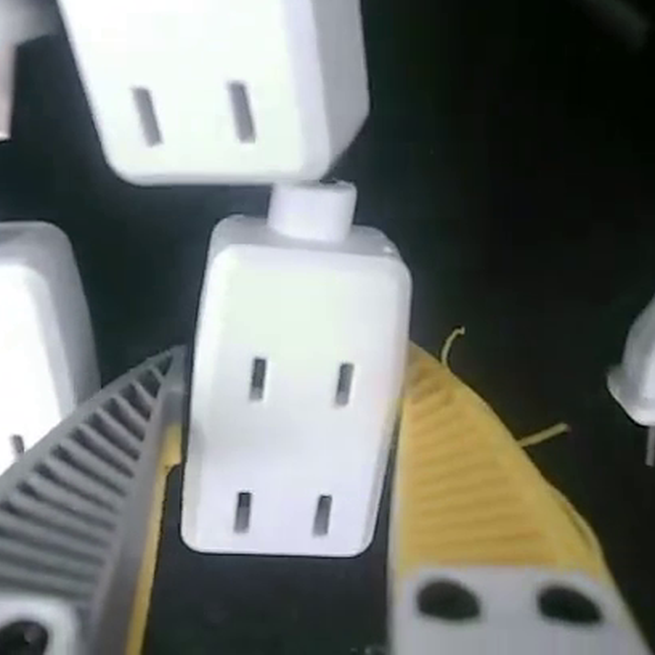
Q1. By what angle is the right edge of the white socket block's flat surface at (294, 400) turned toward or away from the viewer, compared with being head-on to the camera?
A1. 2 deg away

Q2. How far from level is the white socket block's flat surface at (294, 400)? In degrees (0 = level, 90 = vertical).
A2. 5 deg

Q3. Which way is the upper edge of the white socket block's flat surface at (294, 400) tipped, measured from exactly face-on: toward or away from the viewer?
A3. toward

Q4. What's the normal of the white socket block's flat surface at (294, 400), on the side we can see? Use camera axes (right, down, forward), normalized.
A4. [0.07, 0.47, -0.88]

